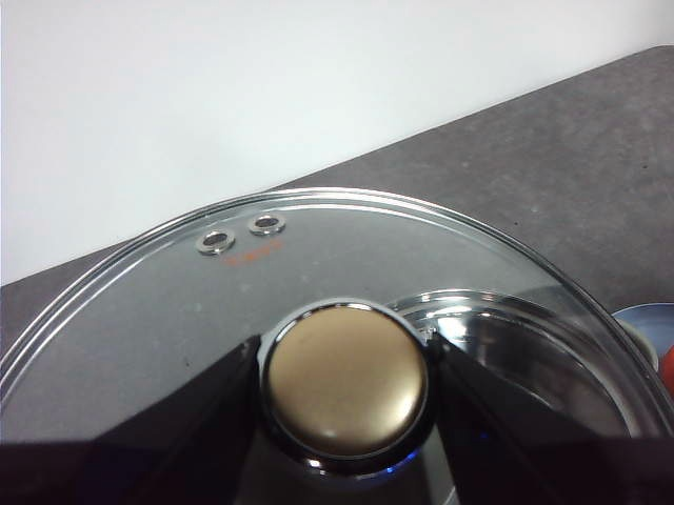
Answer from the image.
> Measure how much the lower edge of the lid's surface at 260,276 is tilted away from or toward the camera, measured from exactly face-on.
38° toward
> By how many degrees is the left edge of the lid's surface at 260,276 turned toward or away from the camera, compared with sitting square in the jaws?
1° away
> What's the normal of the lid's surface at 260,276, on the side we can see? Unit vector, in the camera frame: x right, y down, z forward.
x=-0.03, y=-0.64, z=-0.77
